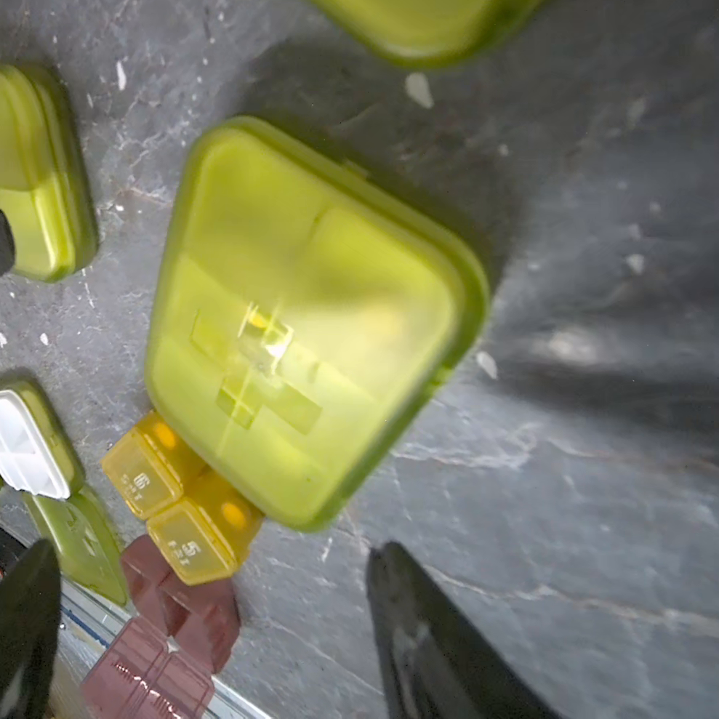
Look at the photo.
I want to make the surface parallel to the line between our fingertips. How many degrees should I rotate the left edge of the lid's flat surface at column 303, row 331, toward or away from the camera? turn it toward the camera by 37°
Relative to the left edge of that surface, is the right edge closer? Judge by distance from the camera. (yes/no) yes
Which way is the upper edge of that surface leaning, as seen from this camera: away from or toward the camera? toward
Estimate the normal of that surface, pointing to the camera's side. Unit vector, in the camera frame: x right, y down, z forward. (-0.40, 0.44, -0.81)
